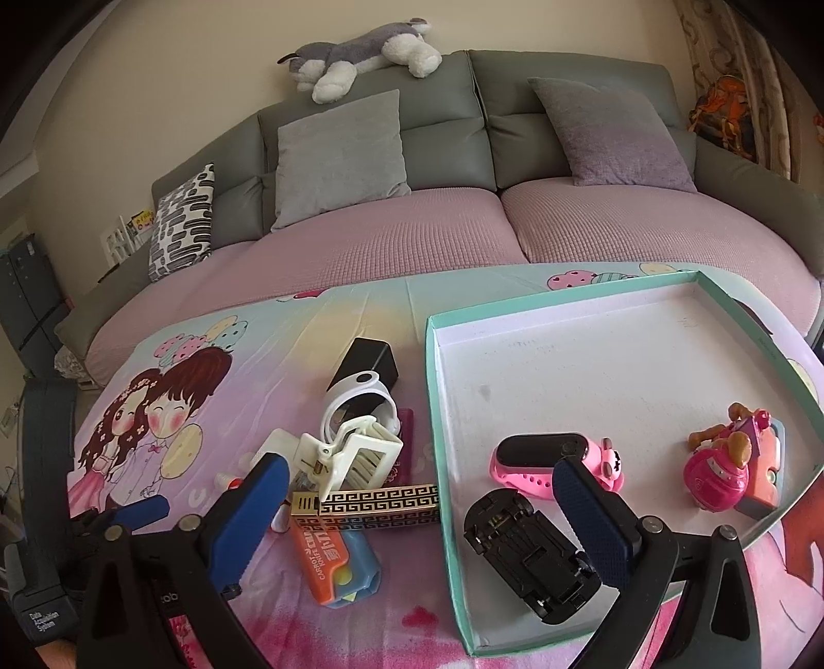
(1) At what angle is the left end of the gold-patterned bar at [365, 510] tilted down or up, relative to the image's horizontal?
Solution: 4 degrees down
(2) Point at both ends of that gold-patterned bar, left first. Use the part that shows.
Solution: [291, 513] and [438, 502]
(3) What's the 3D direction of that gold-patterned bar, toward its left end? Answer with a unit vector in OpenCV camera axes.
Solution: (-0.99, 0.07, -0.11)
